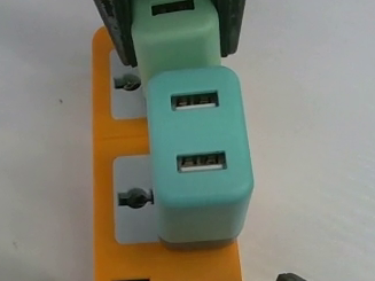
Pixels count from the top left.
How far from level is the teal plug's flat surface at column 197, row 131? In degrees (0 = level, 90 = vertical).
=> 3 degrees
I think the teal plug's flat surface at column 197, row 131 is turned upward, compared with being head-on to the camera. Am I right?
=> Yes
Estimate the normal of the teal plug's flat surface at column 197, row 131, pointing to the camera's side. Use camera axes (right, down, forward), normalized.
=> [-0.03, -0.46, -0.89]
